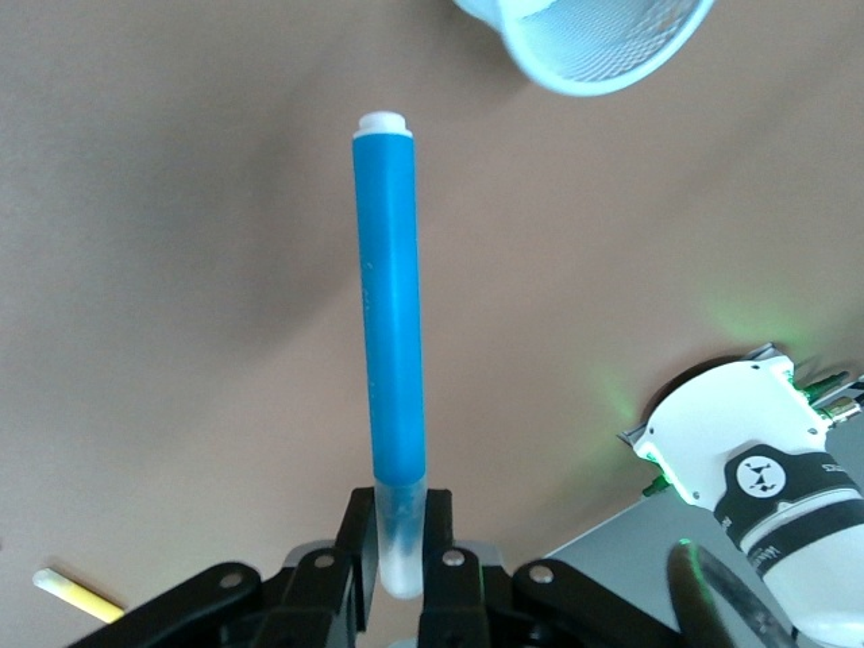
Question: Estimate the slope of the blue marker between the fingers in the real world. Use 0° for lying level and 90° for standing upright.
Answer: 29 deg

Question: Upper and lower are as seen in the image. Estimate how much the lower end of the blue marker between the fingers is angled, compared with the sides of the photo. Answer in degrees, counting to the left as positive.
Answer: -3

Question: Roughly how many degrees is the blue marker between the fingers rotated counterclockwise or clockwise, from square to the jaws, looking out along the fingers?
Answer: 1 deg CCW

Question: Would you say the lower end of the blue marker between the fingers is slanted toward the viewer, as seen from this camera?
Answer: no

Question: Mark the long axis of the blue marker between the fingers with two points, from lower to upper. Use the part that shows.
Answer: (407, 597) and (380, 112)

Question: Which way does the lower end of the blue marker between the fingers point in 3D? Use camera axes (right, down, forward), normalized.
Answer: x=0.03, y=0.97, z=0.24

